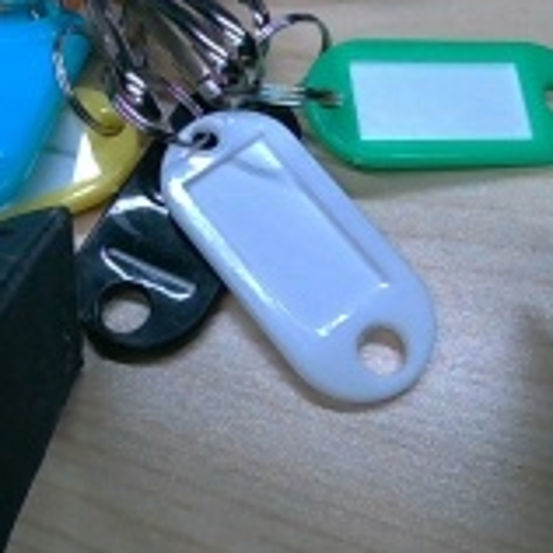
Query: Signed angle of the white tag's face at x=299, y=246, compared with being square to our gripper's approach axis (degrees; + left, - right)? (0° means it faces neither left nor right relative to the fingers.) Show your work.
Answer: Normal (right, down, forward): [0.07, -0.29, -0.95]
Fingers: [-0.02, -0.36, 0.93]
Result: -3
